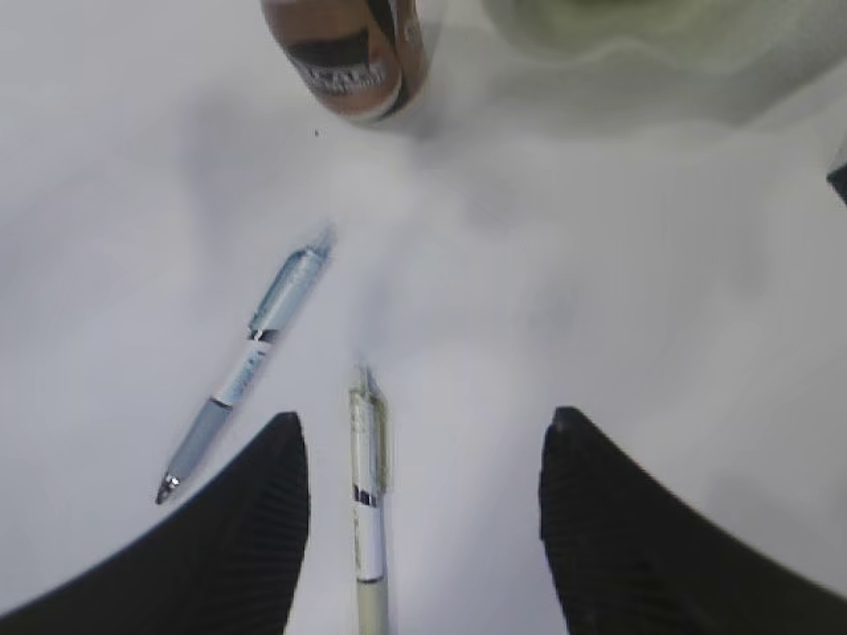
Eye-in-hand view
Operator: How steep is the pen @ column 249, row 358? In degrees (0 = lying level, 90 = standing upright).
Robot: 2 degrees
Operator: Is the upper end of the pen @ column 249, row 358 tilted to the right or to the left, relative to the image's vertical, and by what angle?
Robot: to the right by 31 degrees
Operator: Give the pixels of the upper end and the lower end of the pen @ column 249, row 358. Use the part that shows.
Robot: column 328, row 227 and column 159, row 504
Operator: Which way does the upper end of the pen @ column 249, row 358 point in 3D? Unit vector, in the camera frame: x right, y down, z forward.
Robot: (0.50, -0.86, 0.05)
